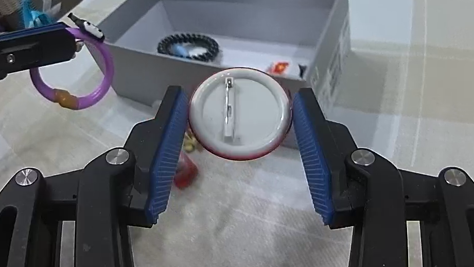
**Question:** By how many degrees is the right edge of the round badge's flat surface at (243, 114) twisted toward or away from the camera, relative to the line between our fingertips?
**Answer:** Away from the camera by 4°

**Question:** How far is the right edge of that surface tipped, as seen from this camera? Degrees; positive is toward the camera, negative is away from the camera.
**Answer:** -4

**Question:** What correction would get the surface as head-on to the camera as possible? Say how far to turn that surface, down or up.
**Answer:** Turn it down by 23°

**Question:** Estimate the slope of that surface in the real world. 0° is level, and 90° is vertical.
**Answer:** 24°

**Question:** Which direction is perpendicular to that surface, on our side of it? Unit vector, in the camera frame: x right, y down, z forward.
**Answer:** [0.06, -0.33, -0.94]

